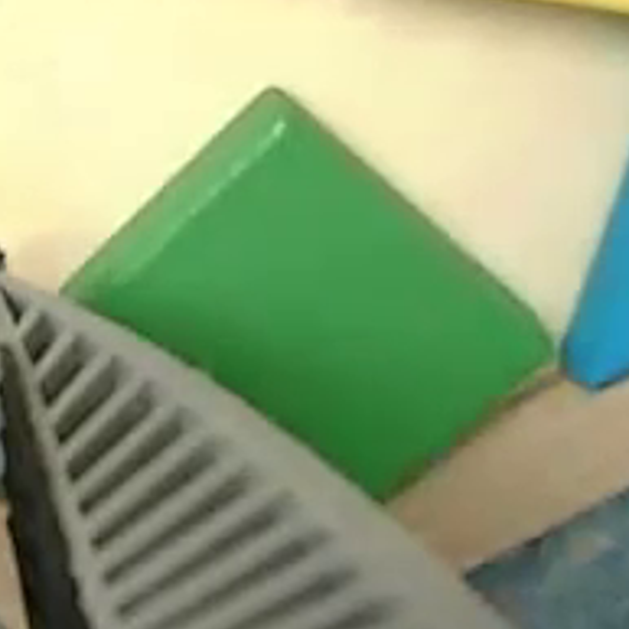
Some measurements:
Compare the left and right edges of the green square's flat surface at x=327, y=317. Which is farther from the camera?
right
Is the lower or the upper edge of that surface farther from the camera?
lower
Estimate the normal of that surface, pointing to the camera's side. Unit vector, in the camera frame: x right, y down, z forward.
(0.15, 0.48, -0.87)
